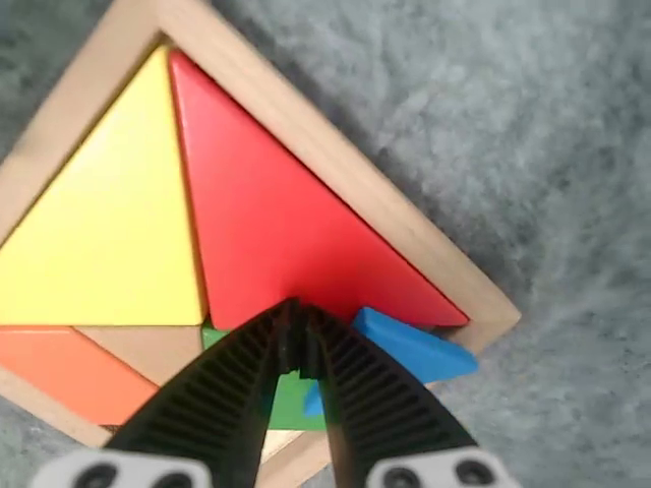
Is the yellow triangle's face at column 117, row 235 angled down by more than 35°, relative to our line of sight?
No.

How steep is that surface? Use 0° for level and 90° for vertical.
2°.

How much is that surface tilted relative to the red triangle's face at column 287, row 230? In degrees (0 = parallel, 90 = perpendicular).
1°.

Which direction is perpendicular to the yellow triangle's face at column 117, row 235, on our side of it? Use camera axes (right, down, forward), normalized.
(-0.02, 0.40, -0.91)

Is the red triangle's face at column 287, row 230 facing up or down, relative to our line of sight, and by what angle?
23° down.

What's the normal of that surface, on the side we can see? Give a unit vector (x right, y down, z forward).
(-0.01, 0.42, -0.91)

